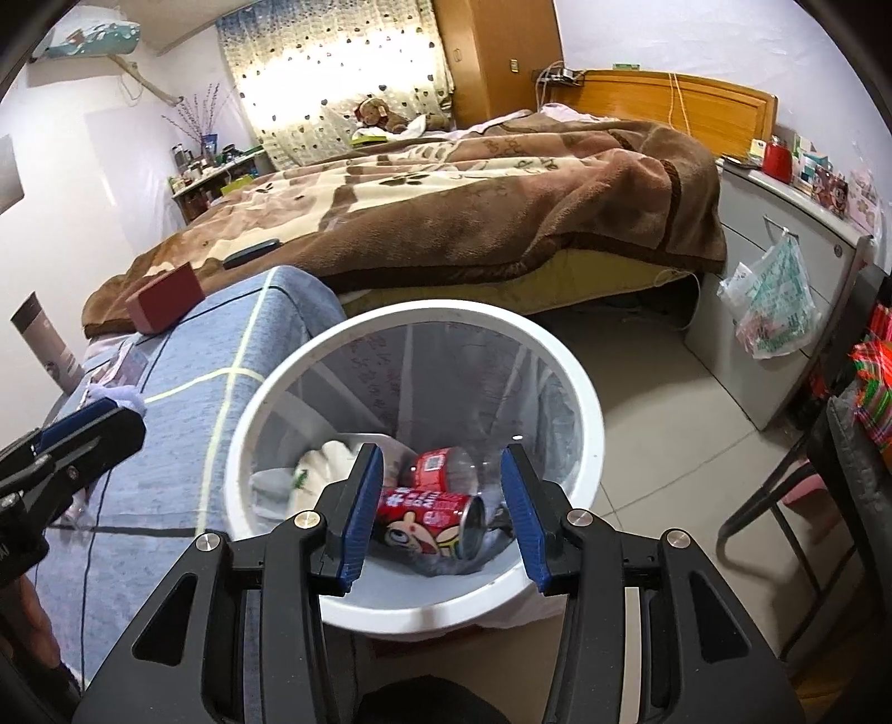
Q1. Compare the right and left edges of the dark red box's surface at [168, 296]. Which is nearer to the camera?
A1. The left edge.

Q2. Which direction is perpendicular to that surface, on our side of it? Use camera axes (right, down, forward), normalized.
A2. (0.91, 0.07, -0.40)

